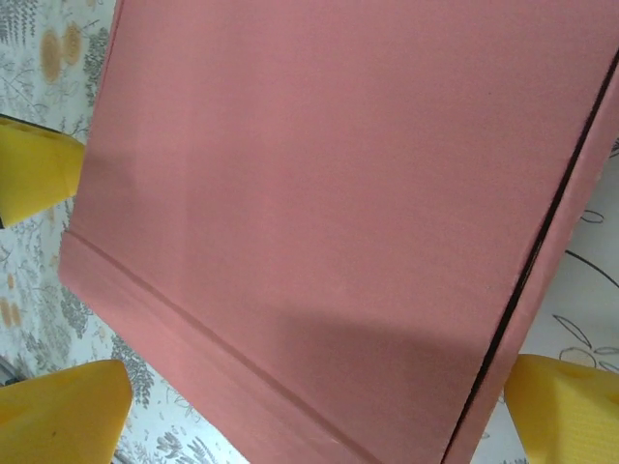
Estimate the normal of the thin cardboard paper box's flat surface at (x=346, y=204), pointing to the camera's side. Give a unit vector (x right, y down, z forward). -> x=-0.57, y=-0.05, z=-0.82
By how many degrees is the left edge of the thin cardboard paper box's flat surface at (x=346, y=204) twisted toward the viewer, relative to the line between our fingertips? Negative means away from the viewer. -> -34
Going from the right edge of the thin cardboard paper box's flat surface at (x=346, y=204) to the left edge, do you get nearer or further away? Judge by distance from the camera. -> further away
